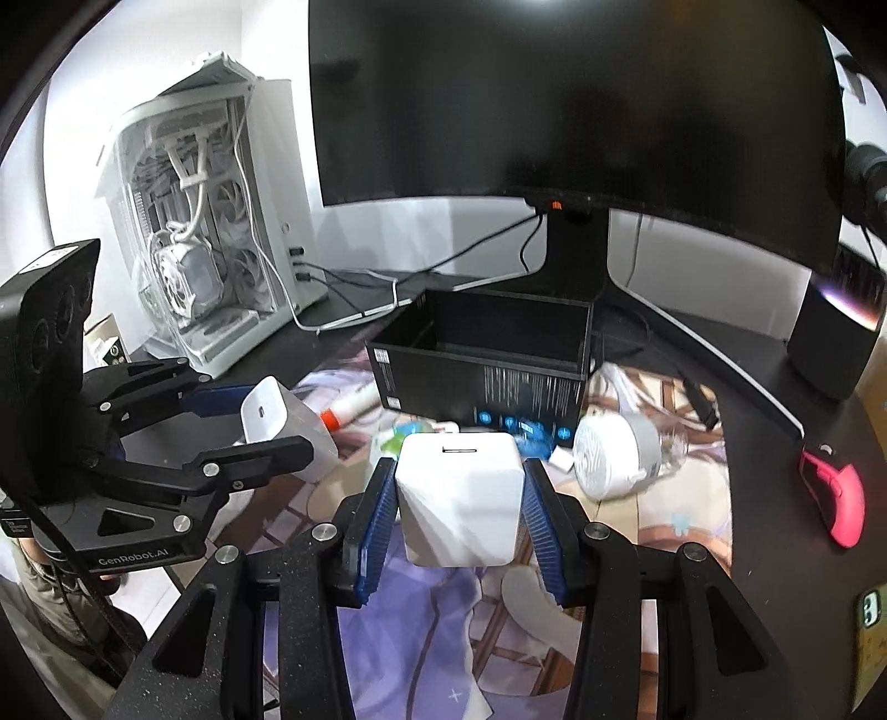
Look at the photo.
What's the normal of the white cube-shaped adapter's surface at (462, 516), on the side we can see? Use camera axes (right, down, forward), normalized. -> (-0.02, 0.28, -0.96)
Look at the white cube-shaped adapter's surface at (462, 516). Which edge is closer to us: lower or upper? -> Upper
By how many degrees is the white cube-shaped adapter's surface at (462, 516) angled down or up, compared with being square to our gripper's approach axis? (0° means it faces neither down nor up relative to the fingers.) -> 6 degrees down
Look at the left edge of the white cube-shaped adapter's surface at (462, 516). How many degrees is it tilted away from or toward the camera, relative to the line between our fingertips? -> 2 degrees toward
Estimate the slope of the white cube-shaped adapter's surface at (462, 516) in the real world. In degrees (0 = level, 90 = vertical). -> 72 degrees
